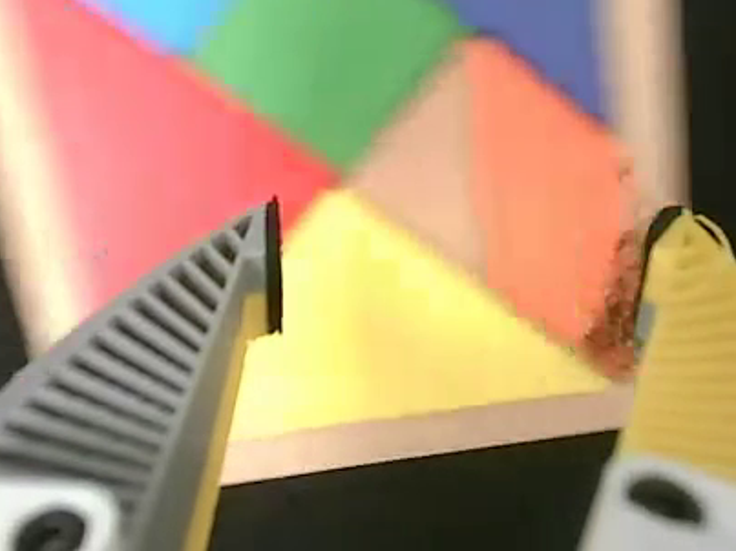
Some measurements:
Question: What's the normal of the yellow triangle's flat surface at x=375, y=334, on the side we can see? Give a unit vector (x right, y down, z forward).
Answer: (0.13, 0.45, -0.88)

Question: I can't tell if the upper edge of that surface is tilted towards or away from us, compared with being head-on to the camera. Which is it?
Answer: towards

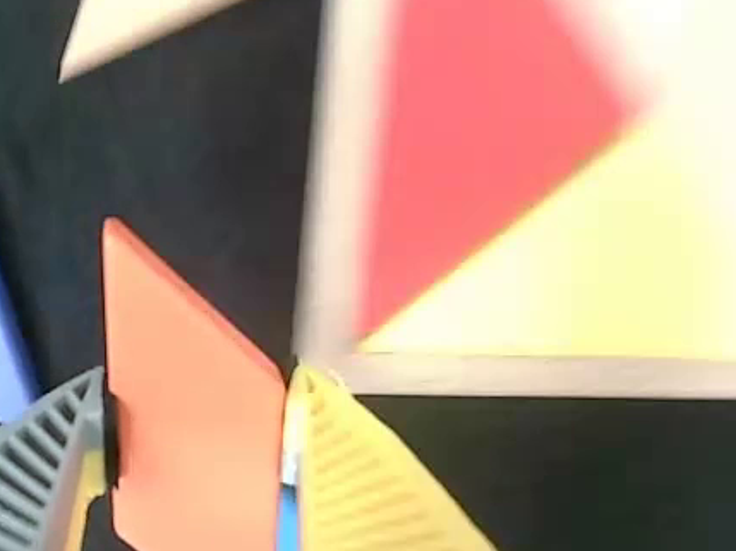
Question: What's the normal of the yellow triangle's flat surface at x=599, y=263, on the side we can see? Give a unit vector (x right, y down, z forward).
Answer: (0.25, 0.40, -0.88)

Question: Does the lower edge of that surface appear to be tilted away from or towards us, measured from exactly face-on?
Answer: away

